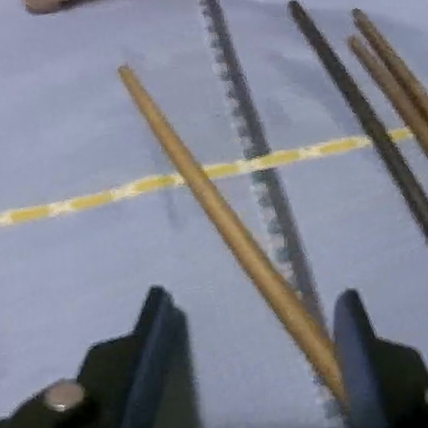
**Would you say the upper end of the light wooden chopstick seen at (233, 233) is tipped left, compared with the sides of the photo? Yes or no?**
Yes

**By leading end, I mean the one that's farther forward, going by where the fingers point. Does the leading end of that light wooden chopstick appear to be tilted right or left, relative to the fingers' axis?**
Left

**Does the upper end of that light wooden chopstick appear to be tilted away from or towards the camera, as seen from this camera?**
Away

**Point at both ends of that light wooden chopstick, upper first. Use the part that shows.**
(119, 67) and (351, 396)

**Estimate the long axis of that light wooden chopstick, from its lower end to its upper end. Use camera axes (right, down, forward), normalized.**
[-0.51, -0.74, 0.44]

